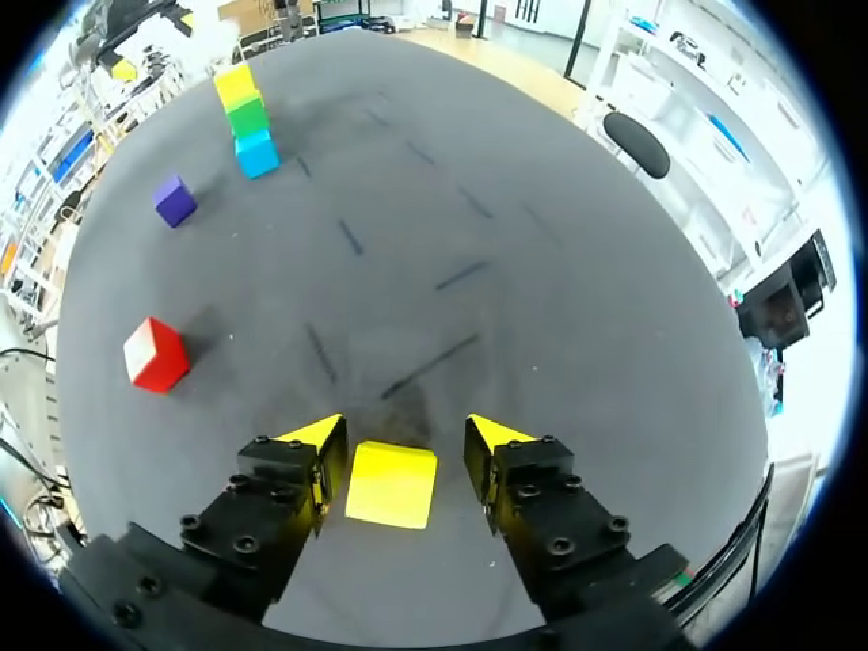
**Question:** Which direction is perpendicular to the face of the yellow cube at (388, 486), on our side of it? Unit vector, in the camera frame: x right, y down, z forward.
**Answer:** (0.08, -0.35, -0.93)

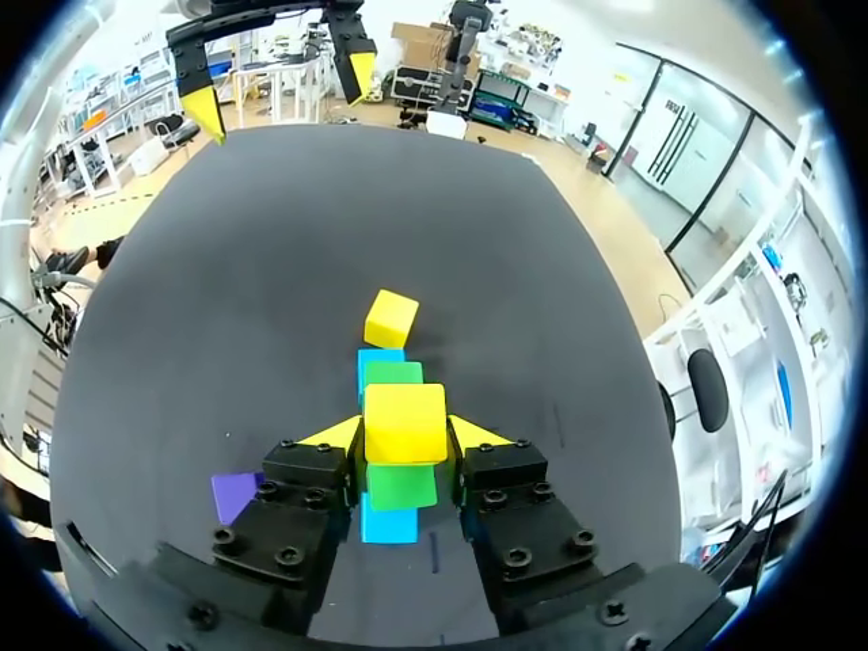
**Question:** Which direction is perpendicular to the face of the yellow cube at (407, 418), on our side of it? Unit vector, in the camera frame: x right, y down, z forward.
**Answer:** (0.07, -0.65, -0.76)

